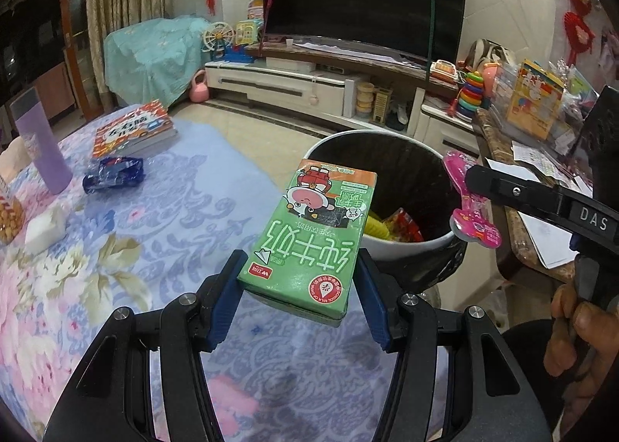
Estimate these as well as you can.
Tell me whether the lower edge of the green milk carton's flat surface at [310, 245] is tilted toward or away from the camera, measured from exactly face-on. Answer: toward
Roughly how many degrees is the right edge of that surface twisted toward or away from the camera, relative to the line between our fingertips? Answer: toward by 4°
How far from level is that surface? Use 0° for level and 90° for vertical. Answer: 3°
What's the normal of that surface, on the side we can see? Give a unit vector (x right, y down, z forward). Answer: x=-0.01, y=-0.59, z=-0.81
